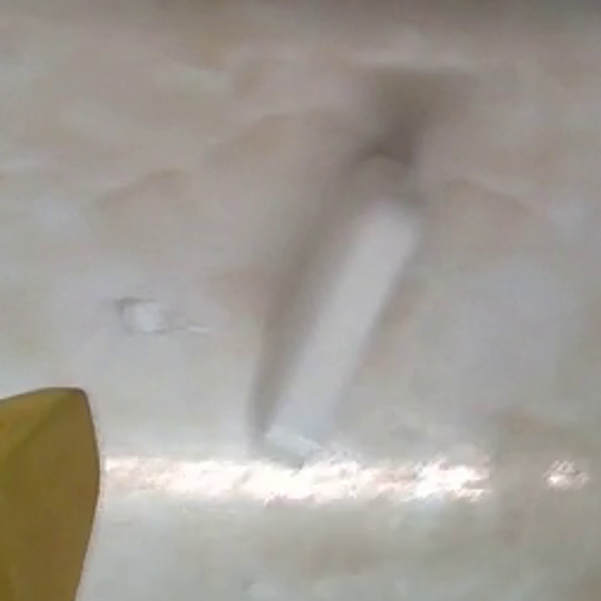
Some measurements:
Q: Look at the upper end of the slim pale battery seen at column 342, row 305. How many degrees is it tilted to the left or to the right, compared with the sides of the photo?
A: 22° right
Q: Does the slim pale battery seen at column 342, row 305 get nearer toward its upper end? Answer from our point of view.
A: Yes
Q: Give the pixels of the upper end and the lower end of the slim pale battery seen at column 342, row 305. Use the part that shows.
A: column 398, row 162 and column 281, row 457
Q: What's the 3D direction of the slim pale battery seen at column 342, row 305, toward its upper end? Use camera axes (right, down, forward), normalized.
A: (0.35, -0.89, -0.30)
